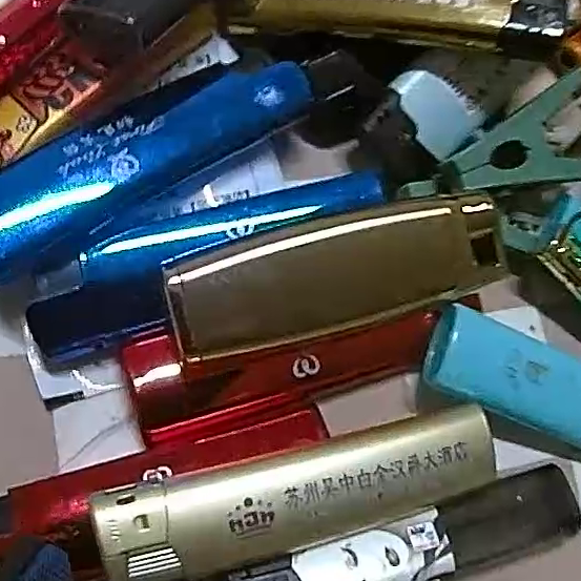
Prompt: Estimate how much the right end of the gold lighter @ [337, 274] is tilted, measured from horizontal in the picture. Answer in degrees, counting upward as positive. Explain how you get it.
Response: Ends: right [505, 233]; left [169, 320]
Result: 14

